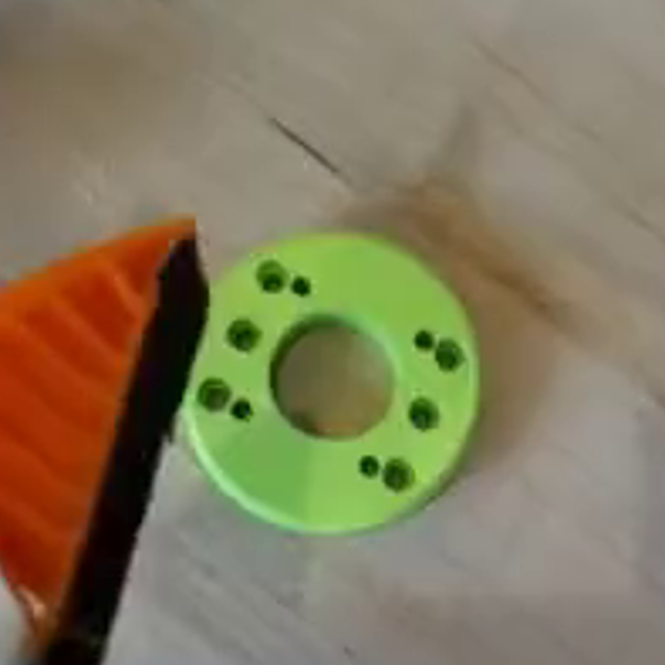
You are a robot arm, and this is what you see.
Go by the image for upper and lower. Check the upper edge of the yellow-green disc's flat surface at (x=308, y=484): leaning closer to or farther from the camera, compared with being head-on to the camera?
farther from the camera
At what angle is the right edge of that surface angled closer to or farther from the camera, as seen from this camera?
farther from the camera by 2 degrees
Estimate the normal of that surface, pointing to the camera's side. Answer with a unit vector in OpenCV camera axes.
x=0.05, y=-0.27, z=-0.96
